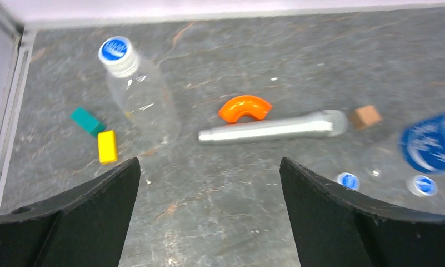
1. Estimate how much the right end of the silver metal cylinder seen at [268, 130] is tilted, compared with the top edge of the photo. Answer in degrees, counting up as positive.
6
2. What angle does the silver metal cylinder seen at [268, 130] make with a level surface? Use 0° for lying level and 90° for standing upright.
5 degrees
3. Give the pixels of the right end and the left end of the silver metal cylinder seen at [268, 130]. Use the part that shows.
[347, 122] and [198, 138]
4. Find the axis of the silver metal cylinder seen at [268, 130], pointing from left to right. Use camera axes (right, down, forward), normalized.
[0.99, -0.10, -0.01]
